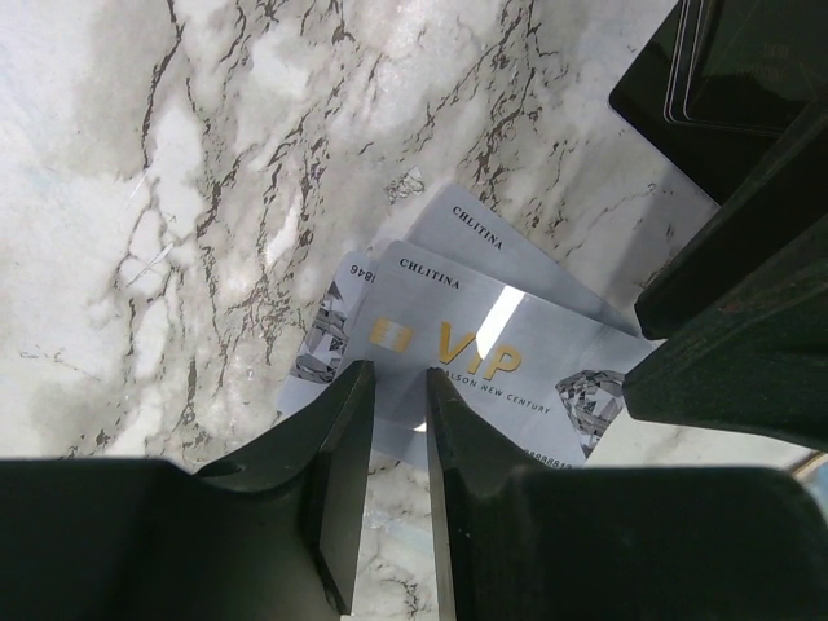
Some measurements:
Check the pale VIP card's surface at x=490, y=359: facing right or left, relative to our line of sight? Right.
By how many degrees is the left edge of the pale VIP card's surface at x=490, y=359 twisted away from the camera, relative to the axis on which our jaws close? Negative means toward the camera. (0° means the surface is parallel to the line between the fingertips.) -5
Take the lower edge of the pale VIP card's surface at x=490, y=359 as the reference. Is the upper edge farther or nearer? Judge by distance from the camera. Nearer.
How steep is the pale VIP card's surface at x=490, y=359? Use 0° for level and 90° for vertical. 2°.
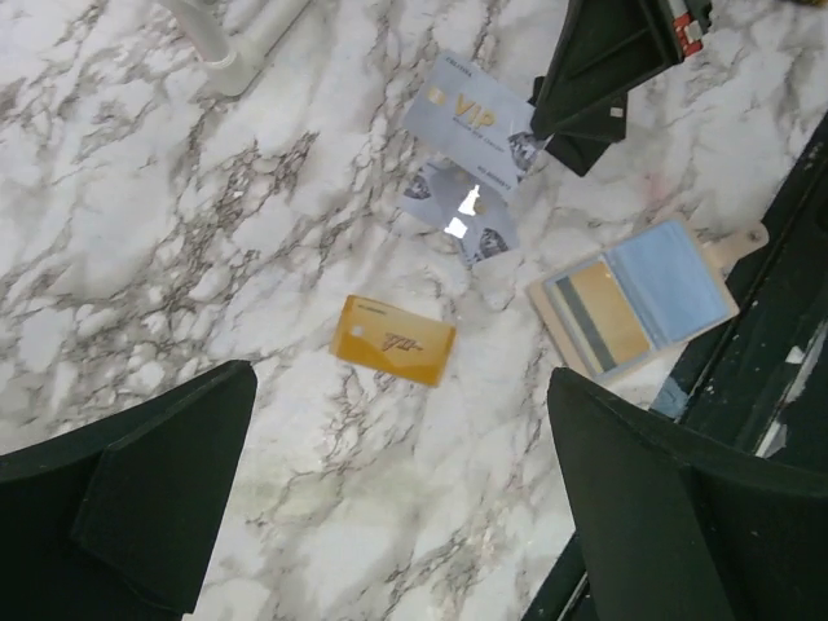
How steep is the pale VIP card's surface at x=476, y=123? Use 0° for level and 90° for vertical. 31°.
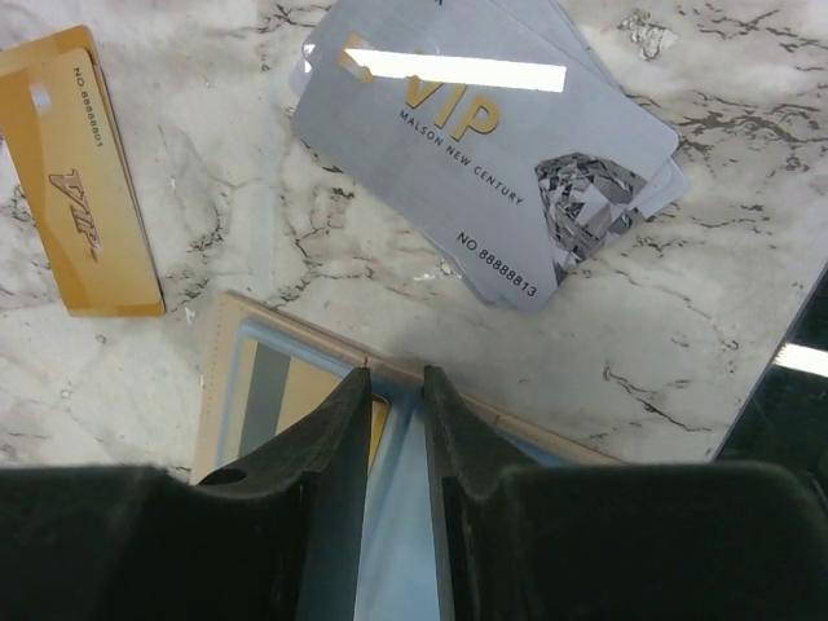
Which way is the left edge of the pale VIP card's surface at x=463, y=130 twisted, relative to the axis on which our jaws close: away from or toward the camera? Away.
